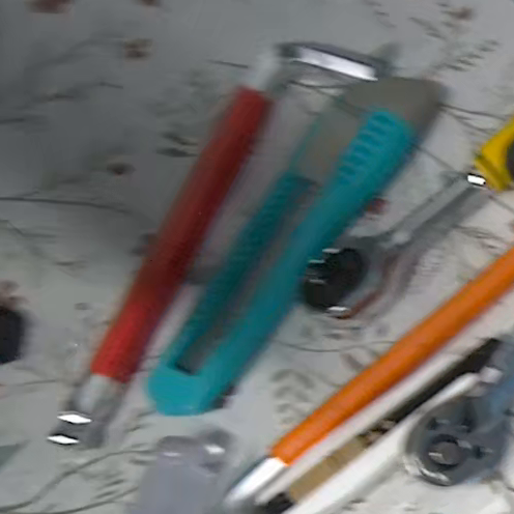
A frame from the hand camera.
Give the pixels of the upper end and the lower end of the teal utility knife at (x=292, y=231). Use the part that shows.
(x=412, y=62) and (x=165, y=414)
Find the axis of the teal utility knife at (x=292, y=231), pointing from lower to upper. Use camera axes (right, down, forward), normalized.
(0.53, -0.85, 0.01)
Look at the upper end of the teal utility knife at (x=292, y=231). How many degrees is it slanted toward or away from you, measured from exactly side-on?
Away by 3°
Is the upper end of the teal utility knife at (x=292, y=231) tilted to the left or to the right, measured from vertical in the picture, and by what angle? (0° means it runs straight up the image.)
Right by 35°
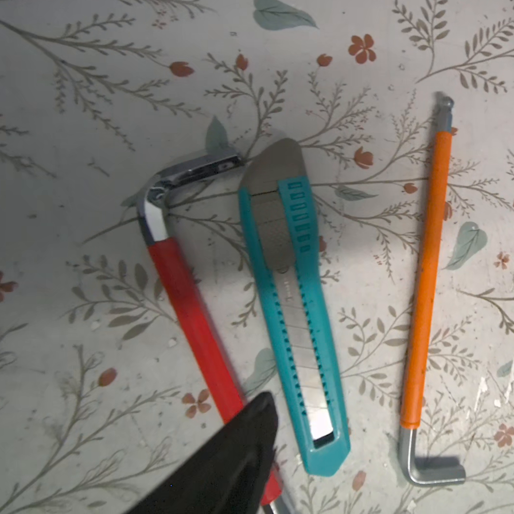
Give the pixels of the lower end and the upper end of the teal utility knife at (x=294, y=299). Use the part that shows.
(x=332, y=475) and (x=261, y=141)
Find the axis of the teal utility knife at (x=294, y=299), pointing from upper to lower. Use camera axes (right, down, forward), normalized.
(0.22, 0.97, 0.06)
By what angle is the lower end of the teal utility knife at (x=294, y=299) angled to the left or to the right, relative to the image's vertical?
Right by 12°
